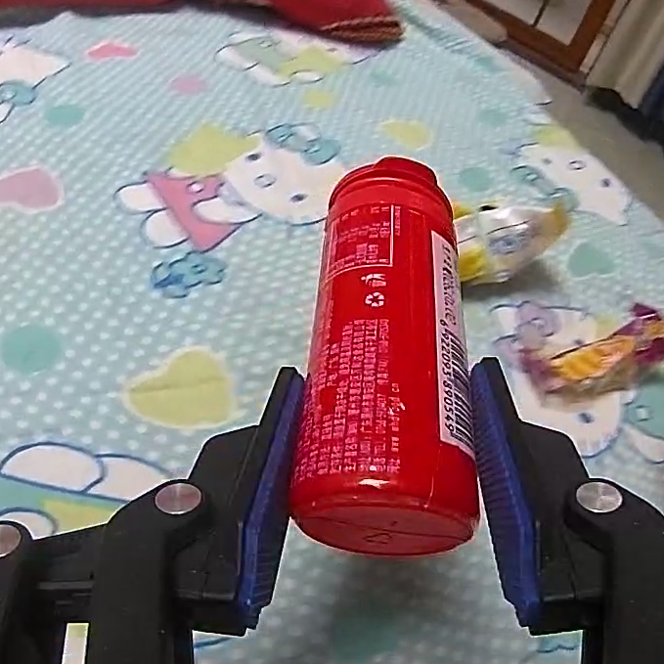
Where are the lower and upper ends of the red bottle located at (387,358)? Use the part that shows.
(378,557) and (396,156)

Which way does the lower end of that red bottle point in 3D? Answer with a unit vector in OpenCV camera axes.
(-0.10, 0.75, -0.65)

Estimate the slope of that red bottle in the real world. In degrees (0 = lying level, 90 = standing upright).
1 deg

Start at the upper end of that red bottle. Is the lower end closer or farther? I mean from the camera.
closer

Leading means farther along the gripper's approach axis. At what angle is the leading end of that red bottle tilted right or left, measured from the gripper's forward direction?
right by 3 deg

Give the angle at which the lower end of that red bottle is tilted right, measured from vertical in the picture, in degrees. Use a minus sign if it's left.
-3

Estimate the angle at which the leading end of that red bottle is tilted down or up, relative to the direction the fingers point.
up by 25 deg

